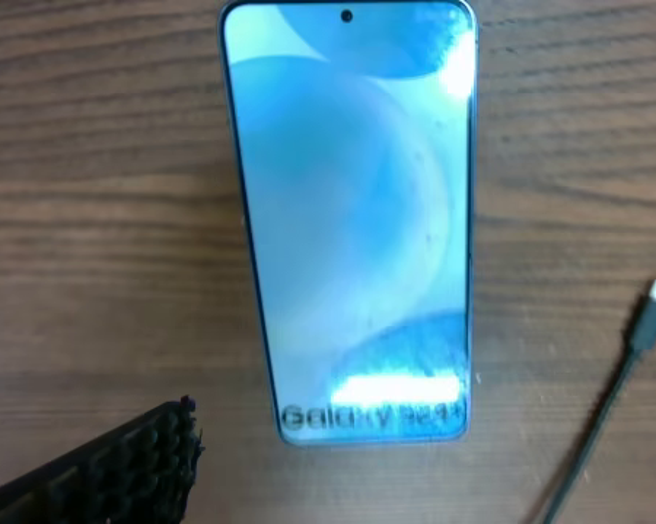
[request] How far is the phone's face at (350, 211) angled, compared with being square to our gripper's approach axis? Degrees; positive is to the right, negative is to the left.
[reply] 3
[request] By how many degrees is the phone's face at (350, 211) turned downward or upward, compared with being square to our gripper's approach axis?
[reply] 7° upward
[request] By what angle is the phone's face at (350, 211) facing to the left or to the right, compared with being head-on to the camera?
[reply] 6° to the left
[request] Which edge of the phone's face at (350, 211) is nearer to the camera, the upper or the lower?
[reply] The upper edge
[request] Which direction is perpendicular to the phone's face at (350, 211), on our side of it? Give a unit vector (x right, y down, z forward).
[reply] [-0.15, 0.33, -0.93]
